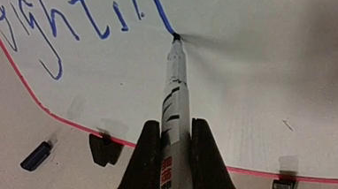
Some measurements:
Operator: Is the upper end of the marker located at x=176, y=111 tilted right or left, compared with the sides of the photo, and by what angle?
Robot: 1° right
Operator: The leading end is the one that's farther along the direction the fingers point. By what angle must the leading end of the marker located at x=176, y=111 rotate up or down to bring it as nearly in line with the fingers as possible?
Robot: Turn it 9° up
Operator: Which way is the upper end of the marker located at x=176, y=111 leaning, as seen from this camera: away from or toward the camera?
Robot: Away
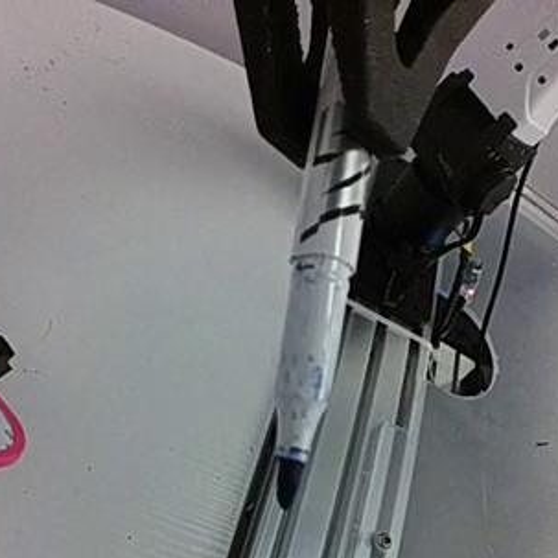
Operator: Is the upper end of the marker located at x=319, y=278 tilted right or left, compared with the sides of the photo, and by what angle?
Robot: 7° right
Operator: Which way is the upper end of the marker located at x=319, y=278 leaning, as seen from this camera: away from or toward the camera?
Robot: Away
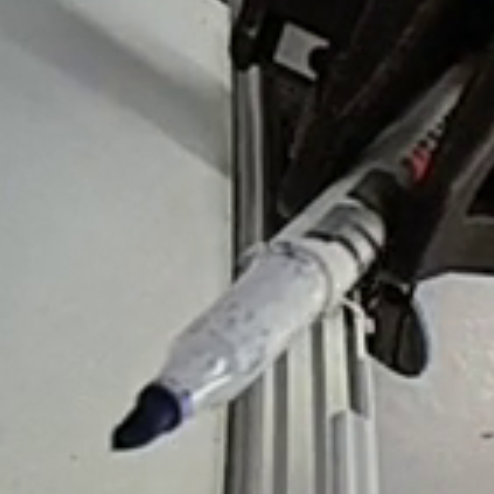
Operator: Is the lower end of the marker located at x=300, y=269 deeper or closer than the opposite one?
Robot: Closer
